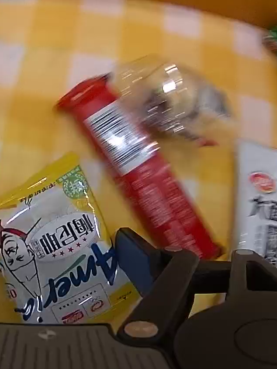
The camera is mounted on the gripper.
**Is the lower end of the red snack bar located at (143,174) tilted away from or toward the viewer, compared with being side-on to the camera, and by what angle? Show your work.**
Ends: lower (202,266); upper (78,84)
Axis, upper to lower (right, down, forward): [0.57, 0.82, 0.06]
Result: 3° away

